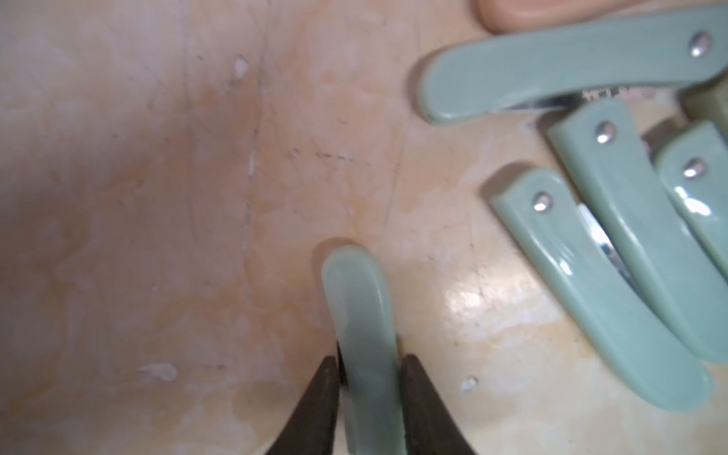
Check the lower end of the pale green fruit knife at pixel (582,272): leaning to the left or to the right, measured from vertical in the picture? right
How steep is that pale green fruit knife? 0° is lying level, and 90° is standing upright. 1°
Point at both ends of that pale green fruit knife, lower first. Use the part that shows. (679,411) and (516,178)
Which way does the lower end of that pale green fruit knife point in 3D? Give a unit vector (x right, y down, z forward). (0.61, 0.79, 0.03)
